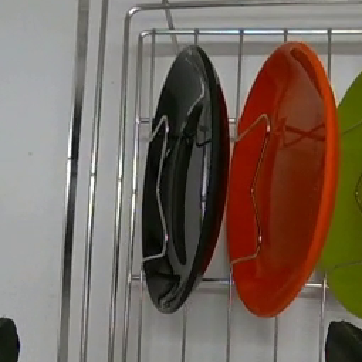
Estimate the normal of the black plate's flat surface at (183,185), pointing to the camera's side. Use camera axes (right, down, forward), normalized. [-0.93, -0.10, -0.36]
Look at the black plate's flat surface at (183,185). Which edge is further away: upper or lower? the upper edge
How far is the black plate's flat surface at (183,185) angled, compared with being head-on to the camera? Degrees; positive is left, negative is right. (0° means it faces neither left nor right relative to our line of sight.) 68
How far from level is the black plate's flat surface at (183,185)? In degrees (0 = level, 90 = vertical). 60°
